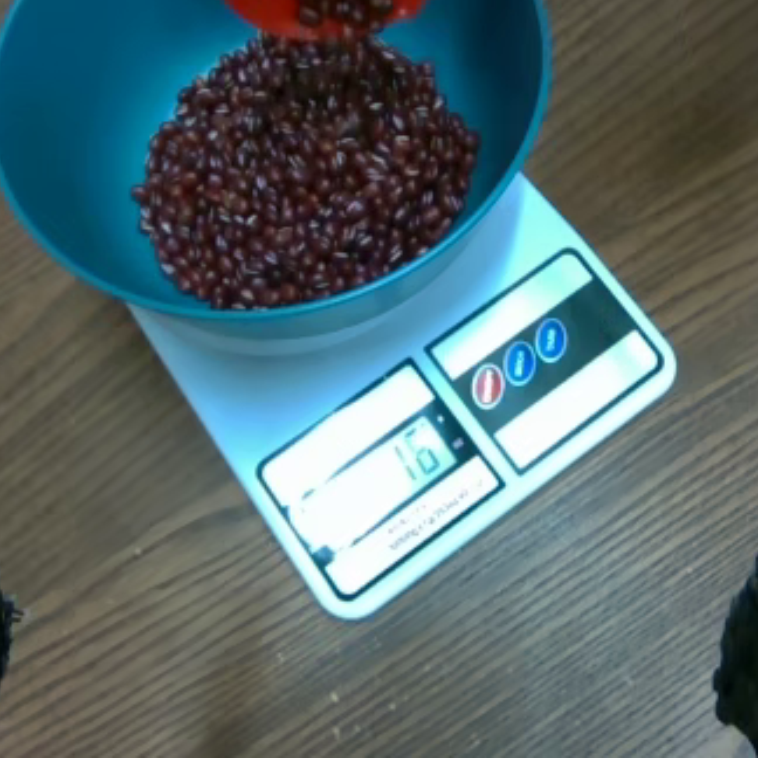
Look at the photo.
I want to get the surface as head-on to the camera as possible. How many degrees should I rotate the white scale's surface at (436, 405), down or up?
turn it down by 9 degrees
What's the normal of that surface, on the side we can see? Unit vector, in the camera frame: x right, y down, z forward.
(-0.02, -0.20, -0.98)
